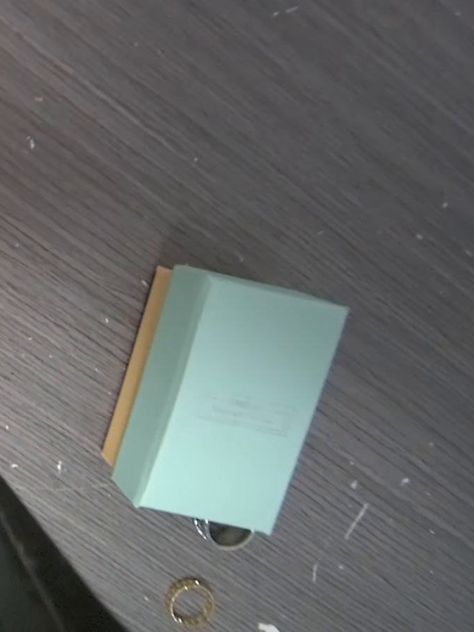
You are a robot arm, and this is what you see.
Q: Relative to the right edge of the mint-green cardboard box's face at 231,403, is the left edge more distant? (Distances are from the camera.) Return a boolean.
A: false
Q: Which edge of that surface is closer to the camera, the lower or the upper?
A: upper
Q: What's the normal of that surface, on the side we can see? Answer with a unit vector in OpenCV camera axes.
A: [0.62, 0.28, -0.73]
